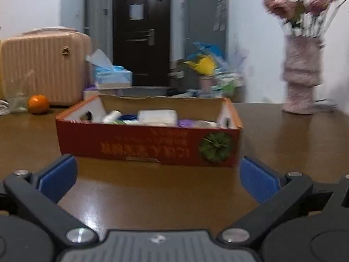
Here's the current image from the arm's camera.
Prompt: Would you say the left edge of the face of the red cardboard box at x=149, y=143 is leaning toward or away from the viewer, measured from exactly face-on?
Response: Away

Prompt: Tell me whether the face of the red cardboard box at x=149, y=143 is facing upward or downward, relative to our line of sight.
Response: Down

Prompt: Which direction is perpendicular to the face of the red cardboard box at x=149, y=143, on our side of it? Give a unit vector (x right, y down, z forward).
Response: x=-0.08, y=0.37, z=-0.93

